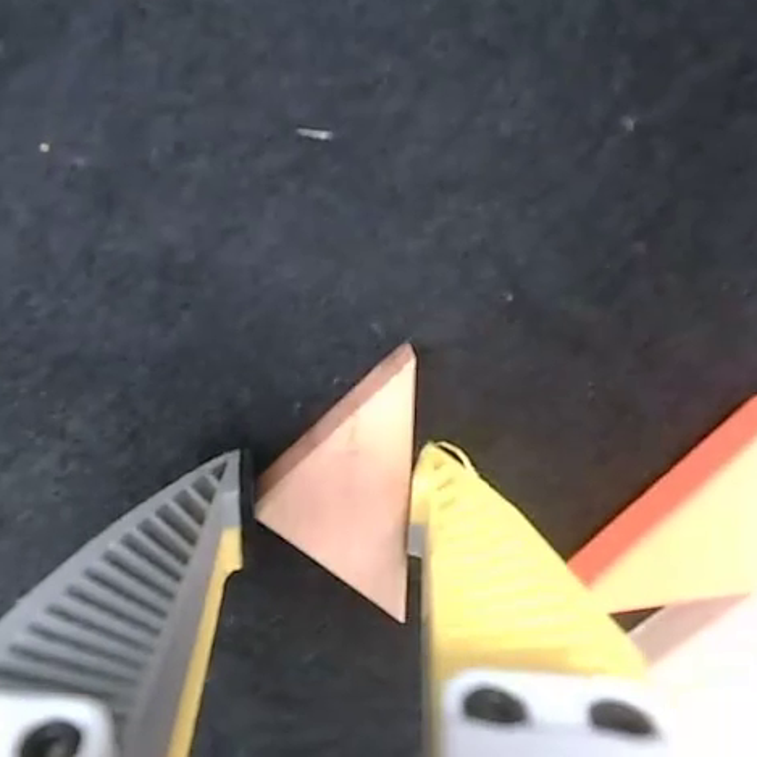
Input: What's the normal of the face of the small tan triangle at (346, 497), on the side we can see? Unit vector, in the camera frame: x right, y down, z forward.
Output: x=0.05, y=0.27, z=-0.96
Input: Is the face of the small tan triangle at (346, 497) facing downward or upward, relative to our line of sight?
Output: down
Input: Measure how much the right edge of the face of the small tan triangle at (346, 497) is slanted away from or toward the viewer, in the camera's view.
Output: 0°
